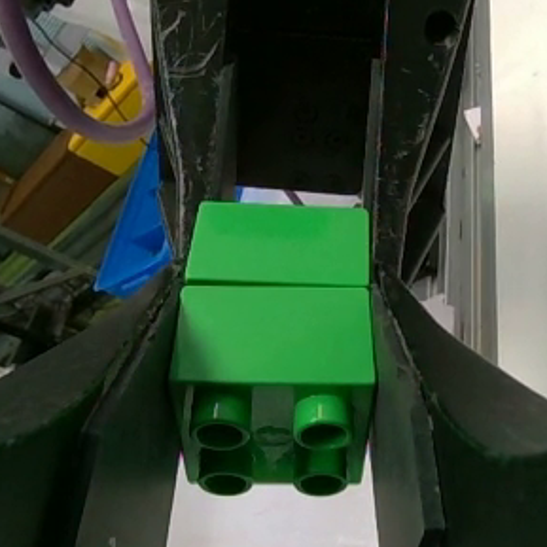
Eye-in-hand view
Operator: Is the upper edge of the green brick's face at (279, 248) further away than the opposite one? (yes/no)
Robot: yes
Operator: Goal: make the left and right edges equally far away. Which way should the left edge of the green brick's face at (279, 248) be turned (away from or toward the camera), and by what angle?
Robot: turn it 2° toward the camera
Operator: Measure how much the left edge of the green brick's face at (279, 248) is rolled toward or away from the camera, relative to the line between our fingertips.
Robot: 0°
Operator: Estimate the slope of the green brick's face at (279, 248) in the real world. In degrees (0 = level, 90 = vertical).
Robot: 50°
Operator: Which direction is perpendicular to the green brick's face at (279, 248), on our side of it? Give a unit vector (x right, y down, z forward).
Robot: (-0.03, -0.64, -0.76)
